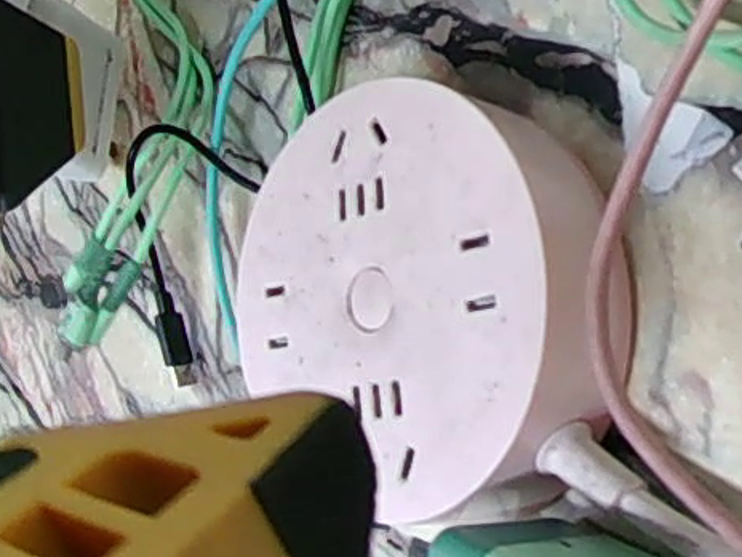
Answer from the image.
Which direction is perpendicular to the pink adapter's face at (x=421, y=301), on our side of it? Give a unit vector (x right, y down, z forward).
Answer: x=-0.73, y=-0.14, z=-0.67
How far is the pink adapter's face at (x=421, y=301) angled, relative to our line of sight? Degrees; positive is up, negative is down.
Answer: 9
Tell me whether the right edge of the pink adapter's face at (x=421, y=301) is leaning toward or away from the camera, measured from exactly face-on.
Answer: Toward the camera.
